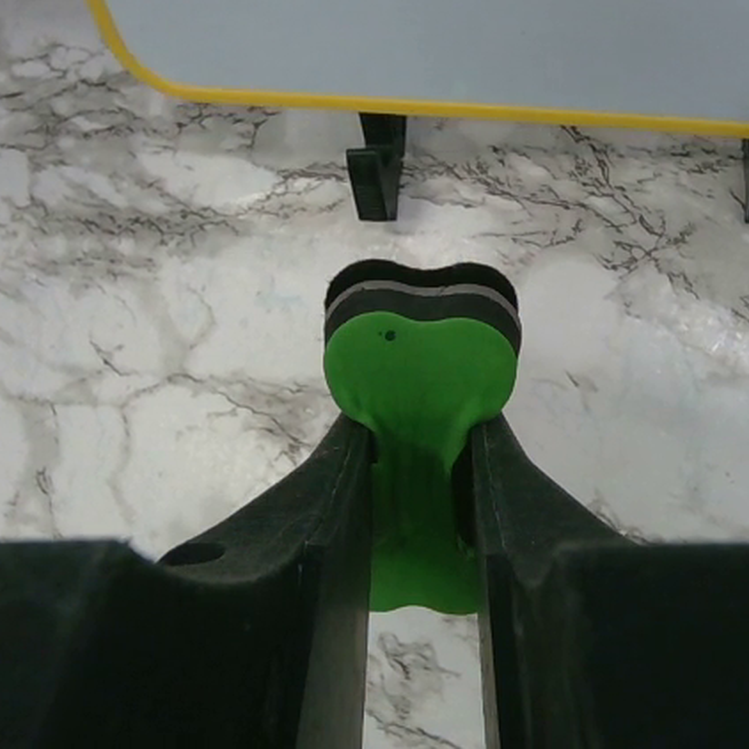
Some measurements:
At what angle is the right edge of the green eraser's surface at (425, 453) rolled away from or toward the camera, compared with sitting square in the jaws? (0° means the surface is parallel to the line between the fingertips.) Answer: away by 2 degrees
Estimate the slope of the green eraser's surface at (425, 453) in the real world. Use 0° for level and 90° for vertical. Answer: 33 degrees
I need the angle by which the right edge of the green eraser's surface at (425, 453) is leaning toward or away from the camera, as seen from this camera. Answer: toward by 1 degree
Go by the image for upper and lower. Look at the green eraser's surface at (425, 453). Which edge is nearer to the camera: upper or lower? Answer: upper
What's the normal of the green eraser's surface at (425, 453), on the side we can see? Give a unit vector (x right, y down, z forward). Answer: x=-0.07, y=0.50, z=-0.86
